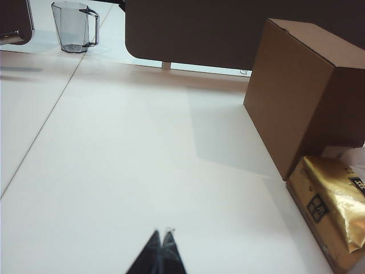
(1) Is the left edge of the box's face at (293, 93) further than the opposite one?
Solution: yes
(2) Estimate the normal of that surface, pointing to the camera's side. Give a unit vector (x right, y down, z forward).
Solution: [-0.99, -0.05, -0.11]
